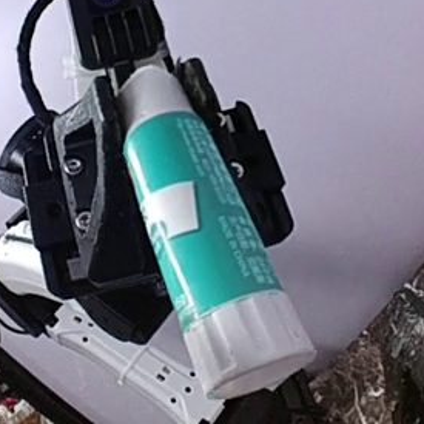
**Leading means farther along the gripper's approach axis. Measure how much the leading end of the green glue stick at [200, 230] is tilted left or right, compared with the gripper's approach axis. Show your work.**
Ends: upper [138, 69]; lower [266, 390]
Axis, lower to upper (right, down, forward): [-0.34, -0.81, 0.49]
Fingers: [-0.03, -0.67, 0.74]
Result: Left by 19 deg.

